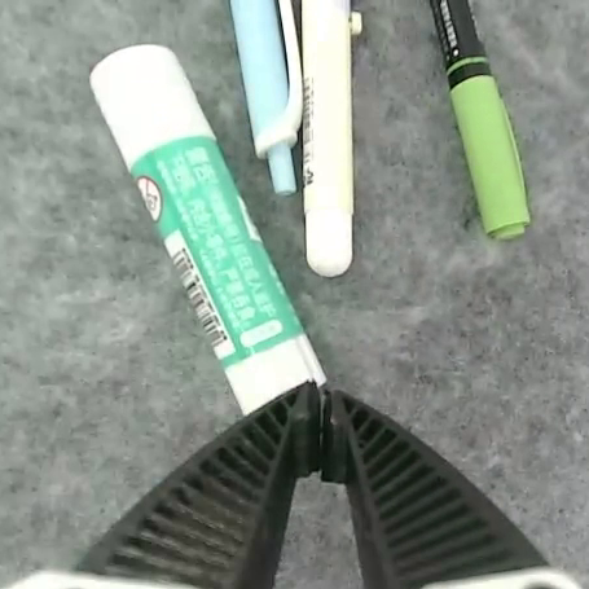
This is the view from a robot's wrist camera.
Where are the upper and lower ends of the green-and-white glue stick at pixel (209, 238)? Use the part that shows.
(120, 50) and (286, 401)

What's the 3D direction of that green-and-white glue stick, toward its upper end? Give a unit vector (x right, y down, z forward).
(-0.42, -0.90, 0.10)

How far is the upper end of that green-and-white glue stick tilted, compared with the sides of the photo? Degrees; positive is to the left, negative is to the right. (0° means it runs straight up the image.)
25

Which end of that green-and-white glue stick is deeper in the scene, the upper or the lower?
Upper.

